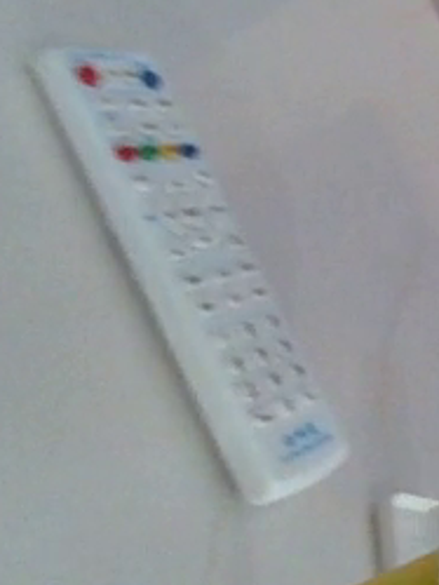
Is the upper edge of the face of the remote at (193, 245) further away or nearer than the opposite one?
further away
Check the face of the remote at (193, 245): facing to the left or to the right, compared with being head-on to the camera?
right
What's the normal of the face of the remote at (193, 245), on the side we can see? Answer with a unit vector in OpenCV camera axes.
x=0.63, y=-0.42, z=-0.66
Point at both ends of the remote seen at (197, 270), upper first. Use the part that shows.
(86, 38) and (302, 488)
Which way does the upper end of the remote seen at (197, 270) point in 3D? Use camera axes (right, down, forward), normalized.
x=-0.41, y=-0.90, z=0.17
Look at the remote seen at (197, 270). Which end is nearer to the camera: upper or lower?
lower
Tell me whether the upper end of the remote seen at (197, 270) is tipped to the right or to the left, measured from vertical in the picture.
left
